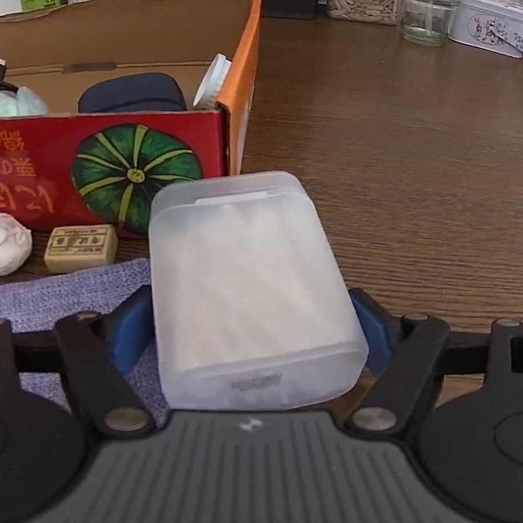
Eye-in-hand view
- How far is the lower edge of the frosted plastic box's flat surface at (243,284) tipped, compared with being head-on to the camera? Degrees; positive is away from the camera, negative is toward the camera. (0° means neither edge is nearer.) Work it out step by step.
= Normal (right, down, forward): [0.03, -0.62, -0.78]
Result: -35
